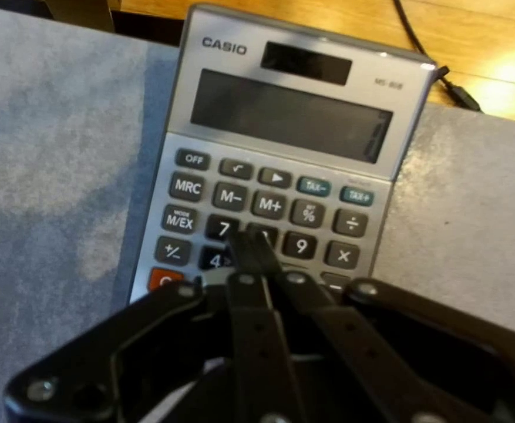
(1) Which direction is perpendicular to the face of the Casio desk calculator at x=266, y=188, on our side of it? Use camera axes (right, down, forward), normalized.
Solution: (0.23, 0.06, -0.97)
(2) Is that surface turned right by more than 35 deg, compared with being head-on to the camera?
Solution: No.
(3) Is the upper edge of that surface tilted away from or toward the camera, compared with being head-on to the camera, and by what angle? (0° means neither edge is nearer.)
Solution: 0 deg.
